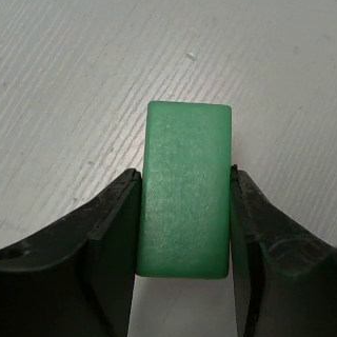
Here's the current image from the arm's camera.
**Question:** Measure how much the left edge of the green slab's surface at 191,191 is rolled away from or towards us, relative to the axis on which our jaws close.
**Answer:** 4 degrees towards us

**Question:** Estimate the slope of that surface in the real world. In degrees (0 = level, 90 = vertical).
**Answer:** 4 degrees

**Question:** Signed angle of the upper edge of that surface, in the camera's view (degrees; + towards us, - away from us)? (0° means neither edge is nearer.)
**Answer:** -7

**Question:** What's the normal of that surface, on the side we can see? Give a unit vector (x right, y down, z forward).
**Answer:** [-0.02, -0.17, -0.99]

